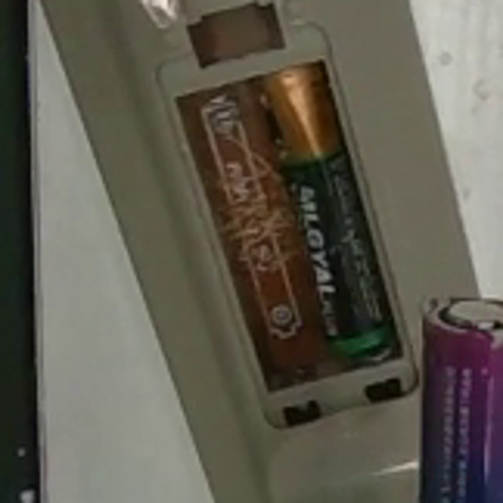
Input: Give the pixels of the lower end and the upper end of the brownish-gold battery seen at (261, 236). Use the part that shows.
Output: (303, 379) and (217, 87)
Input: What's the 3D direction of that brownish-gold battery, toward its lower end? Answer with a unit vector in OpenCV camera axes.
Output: [0.27, 0.94, 0.22]
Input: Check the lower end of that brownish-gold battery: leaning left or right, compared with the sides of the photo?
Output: right
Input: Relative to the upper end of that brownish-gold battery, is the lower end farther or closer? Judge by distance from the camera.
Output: farther
